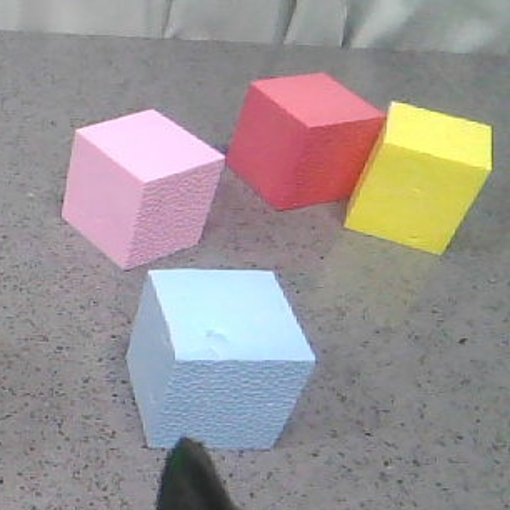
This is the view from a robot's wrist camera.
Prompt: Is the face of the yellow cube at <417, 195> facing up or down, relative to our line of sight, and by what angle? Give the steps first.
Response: Normal (right, down, forward): x=-0.19, y=0.54, z=-0.82
Result: Down by 29°.

